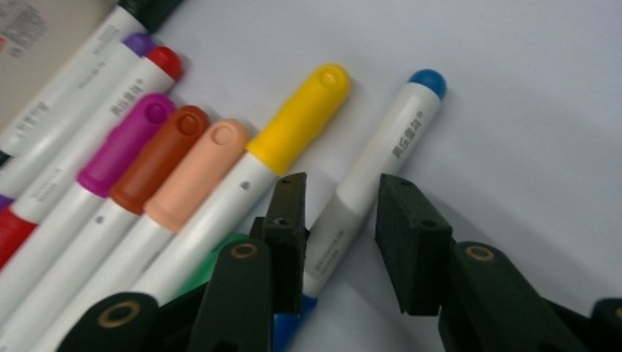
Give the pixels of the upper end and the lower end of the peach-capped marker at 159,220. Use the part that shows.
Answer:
243,125 and 44,351
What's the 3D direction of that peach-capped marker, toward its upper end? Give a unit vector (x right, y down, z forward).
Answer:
x=0.65, y=-0.76, z=0.05
